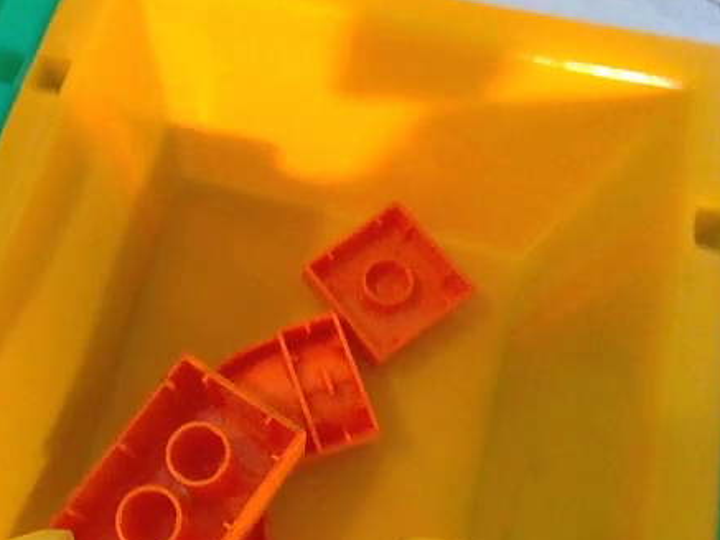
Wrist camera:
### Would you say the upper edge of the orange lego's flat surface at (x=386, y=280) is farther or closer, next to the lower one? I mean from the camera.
farther

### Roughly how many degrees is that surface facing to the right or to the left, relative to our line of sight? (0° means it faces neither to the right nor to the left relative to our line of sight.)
right by 9 degrees

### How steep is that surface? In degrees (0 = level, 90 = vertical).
4 degrees

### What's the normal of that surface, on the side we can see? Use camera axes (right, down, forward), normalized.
[0.12, -0.28, -0.95]

